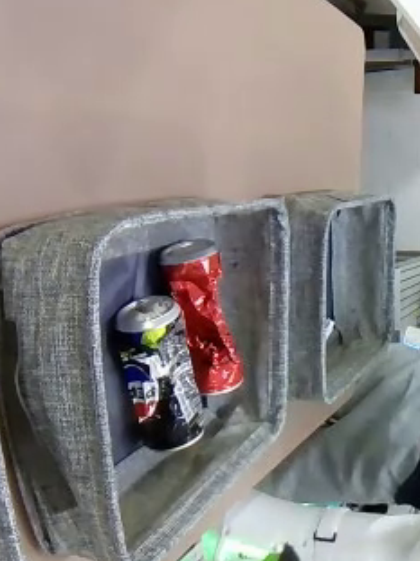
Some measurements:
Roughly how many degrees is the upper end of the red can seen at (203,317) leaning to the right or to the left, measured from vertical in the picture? to the left by 15°
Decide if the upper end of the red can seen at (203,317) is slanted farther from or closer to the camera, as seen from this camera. closer to the camera
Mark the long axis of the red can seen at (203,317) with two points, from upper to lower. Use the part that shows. (183,241) and (225,392)
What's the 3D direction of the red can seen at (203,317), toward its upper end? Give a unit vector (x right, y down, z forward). (-0.24, -0.91, -0.34)
